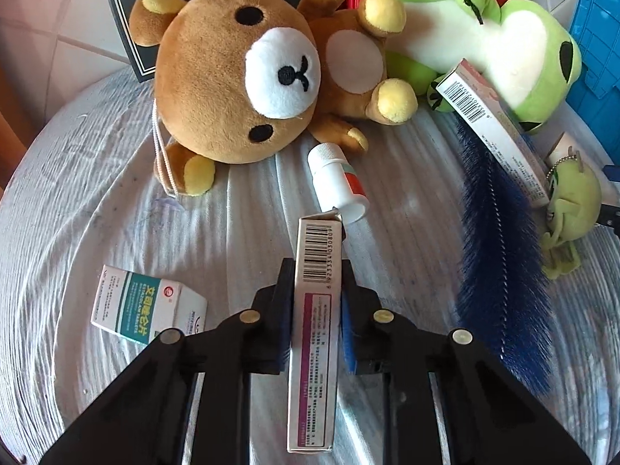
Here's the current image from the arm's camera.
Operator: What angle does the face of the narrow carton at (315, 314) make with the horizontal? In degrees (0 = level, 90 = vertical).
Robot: 7 degrees.
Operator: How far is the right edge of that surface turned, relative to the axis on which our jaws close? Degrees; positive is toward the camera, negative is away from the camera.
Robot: -3
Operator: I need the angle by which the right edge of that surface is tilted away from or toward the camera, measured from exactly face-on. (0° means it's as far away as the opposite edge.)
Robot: 4 degrees away.
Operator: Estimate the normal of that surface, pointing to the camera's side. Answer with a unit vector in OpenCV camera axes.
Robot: [0.05, -0.35, -0.94]
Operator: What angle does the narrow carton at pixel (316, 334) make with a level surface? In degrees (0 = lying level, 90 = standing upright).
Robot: 4 degrees.
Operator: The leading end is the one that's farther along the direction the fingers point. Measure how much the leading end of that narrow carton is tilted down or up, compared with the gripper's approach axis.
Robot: 47 degrees up.
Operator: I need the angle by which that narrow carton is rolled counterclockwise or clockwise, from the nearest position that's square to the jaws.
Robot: 4 degrees clockwise.
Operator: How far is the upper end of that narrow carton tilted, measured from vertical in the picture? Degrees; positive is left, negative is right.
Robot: -3
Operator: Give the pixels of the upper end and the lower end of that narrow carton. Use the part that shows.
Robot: (321, 210) and (309, 454)
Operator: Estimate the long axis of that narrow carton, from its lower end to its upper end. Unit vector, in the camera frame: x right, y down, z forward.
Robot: [0.05, -0.93, 0.36]
